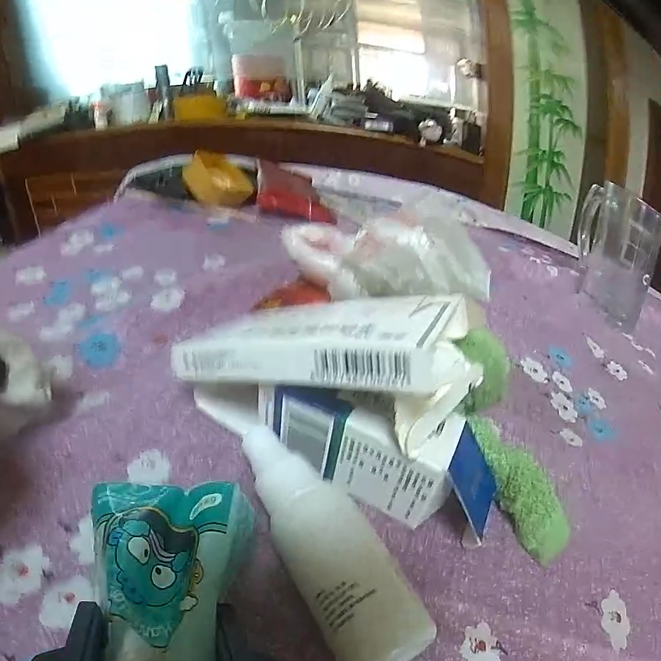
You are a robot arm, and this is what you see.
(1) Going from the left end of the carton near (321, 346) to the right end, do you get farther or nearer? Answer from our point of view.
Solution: Nearer
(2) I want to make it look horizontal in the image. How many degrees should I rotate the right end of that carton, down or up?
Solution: Turn it 3° down
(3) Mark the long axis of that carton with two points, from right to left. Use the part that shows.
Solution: (471, 344) and (170, 360)
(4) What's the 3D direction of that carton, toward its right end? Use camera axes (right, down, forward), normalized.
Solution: x=0.90, y=-0.09, z=-0.42
